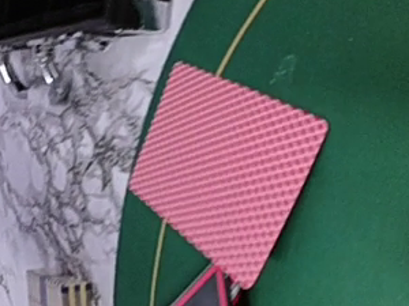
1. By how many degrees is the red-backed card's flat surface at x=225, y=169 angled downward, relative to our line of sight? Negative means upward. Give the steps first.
Normal (right, down, forward): x=-0.70, y=-0.19, z=-0.69
Result: -13
